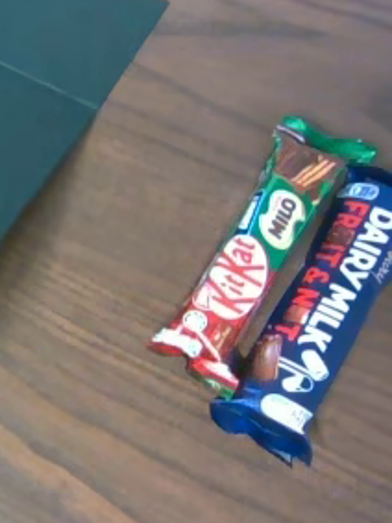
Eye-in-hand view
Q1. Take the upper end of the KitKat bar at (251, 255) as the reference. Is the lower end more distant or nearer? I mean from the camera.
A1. nearer

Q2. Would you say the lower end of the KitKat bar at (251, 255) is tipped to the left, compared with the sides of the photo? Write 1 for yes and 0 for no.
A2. 1

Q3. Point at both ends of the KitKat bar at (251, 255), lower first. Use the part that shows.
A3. (182, 374) and (326, 125)

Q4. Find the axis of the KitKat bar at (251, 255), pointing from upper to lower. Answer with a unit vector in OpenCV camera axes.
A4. (-0.43, 0.86, -0.28)

